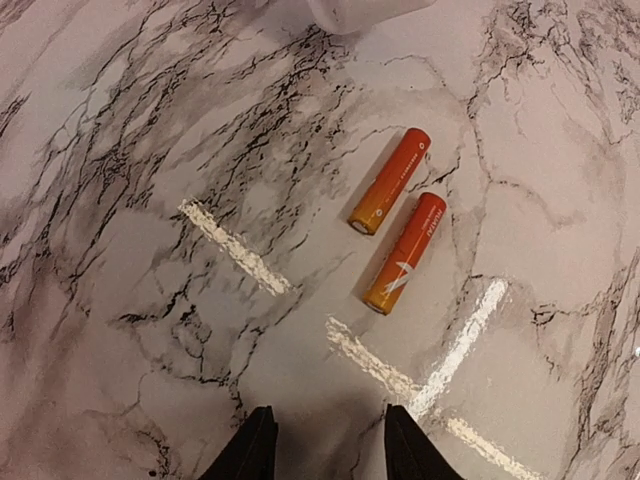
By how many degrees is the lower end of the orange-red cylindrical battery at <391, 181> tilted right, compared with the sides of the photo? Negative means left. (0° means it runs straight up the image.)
-33
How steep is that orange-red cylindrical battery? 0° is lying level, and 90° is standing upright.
1 deg.
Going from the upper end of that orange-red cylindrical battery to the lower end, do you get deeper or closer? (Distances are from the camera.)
Closer.
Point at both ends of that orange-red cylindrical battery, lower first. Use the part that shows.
<358, 231> and <423, 131>
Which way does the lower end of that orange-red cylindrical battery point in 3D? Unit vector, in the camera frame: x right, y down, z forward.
(-0.55, 0.80, -0.23)
